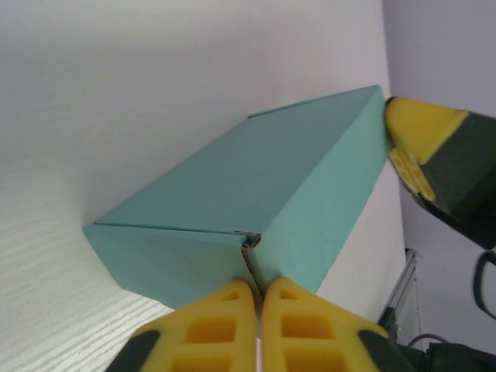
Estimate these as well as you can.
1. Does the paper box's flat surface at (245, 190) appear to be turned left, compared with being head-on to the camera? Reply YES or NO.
YES
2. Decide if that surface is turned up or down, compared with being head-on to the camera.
up
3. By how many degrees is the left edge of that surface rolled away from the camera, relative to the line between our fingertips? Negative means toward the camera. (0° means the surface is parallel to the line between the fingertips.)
20
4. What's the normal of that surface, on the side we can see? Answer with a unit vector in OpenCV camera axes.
(-0.35, -0.86, -0.38)
